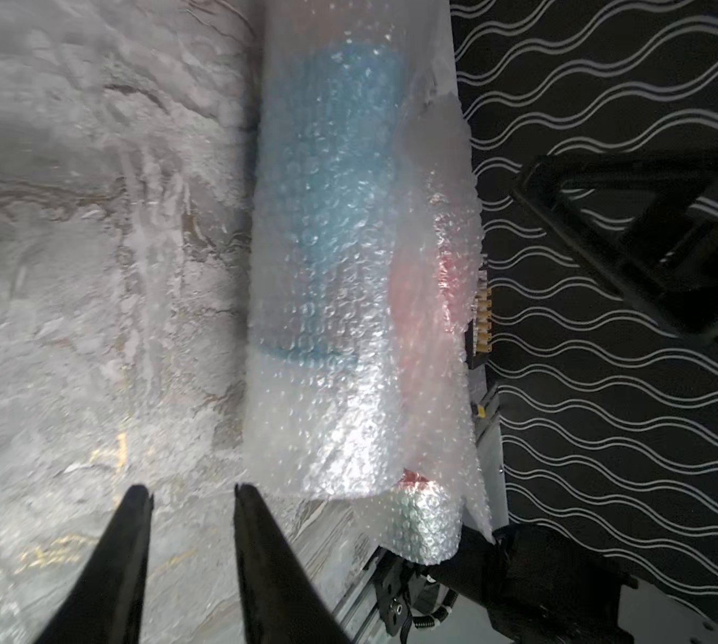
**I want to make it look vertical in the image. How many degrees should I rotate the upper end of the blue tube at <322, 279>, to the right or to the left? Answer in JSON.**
{"turn": "left", "degrees": 2}

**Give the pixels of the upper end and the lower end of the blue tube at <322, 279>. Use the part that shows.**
<329, 36> and <315, 500>

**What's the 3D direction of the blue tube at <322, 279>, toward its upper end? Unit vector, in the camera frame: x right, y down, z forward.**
[0.04, -1.00, -0.04]

